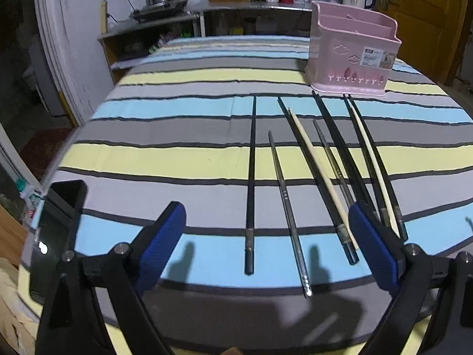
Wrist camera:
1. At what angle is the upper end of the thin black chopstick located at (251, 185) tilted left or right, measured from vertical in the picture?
right by 2 deg
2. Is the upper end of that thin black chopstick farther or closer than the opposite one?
farther
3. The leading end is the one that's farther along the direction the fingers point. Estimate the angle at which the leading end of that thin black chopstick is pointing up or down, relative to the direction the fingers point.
up by 29 deg
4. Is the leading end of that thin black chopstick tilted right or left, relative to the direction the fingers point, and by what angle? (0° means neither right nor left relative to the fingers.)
left by 1 deg
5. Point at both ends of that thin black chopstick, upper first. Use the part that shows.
(254, 96) and (249, 274)
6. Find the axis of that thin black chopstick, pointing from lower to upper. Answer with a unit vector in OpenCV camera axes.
x=0.07, y=-0.80, z=0.59
